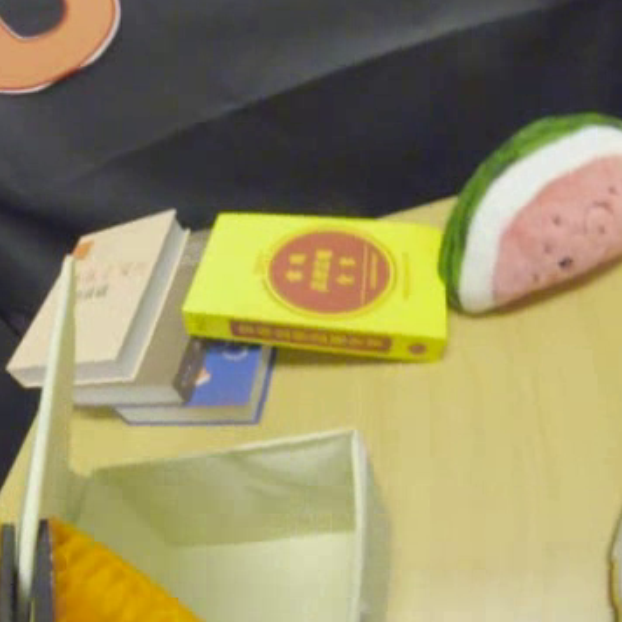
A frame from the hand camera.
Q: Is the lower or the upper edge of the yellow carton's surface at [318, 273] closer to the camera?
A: the lower edge
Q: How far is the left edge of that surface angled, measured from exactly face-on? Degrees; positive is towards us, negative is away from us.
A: 0
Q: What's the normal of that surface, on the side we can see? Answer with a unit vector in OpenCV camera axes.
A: [0.00, -0.62, -0.79]
